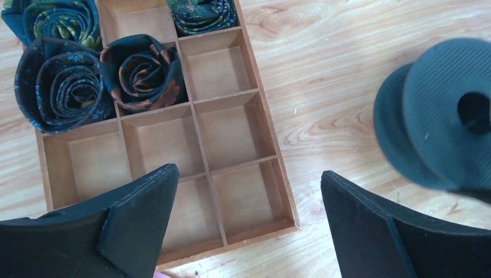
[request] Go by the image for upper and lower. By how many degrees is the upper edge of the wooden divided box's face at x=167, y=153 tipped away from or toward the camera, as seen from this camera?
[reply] Away from the camera by 7 degrees
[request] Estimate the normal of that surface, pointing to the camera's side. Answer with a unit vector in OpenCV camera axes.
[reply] (0.08, -0.17, -0.98)
